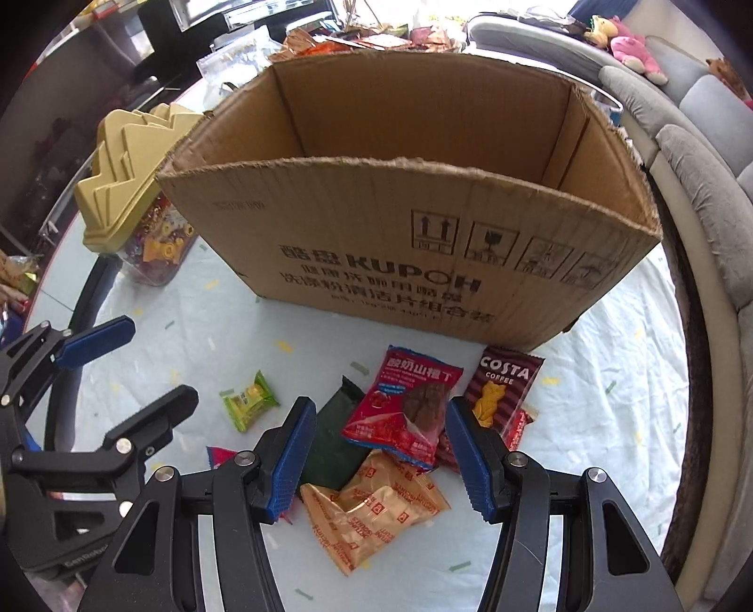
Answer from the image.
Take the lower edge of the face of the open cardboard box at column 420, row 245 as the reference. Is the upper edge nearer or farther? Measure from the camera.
nearer
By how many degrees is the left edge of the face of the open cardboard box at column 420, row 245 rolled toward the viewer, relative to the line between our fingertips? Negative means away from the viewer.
-15
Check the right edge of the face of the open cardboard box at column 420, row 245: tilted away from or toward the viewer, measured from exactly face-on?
toward
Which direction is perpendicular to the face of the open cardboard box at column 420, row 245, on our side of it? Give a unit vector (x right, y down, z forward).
[-0.26, 0.89, -0.36]
